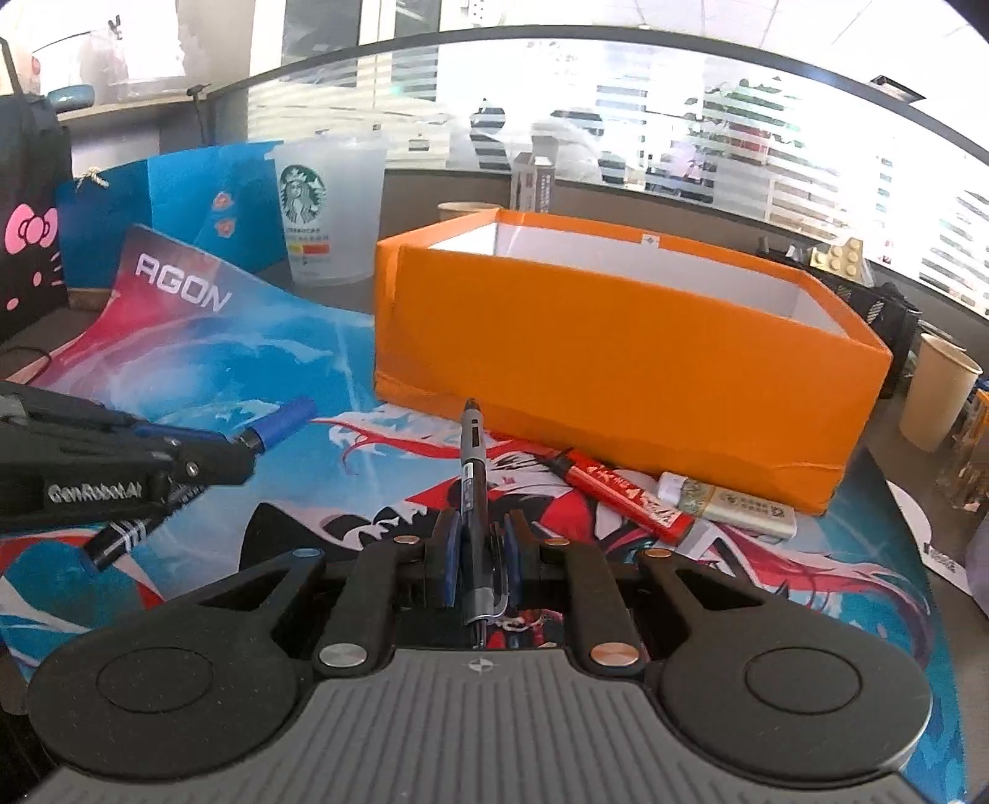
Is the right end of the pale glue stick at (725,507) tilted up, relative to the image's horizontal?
No.
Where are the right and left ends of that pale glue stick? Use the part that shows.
(797,528) and (652,485)
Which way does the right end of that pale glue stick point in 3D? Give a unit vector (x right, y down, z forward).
(0.92, 0.27, -0.27)
